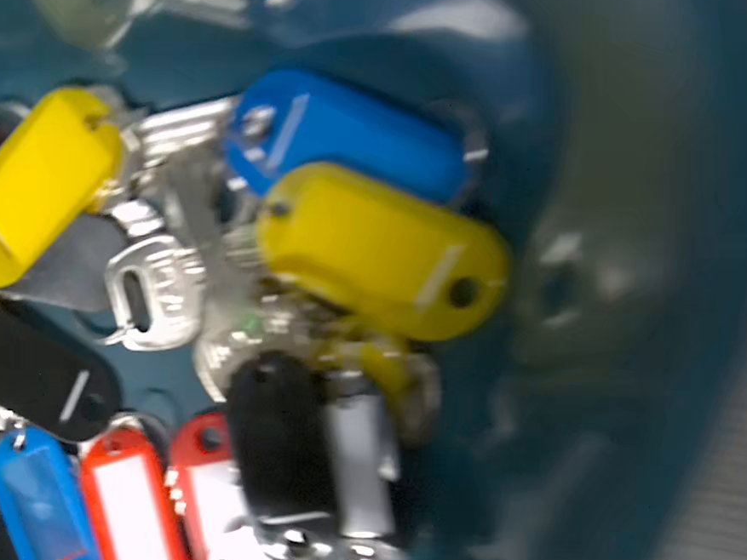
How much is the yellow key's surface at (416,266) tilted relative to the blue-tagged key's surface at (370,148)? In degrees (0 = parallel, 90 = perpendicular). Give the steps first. Normal (right, down, forward): [0.01, 0.19, -0.98]
Other normal: [0.08, 0.22, -0.97]
Result: 5 degrees.
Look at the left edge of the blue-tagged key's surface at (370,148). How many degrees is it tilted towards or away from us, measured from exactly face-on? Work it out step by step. Normal (right, down, forward): [0.08, 0.22, -0.97]
Result: Towards by 4 degrees.
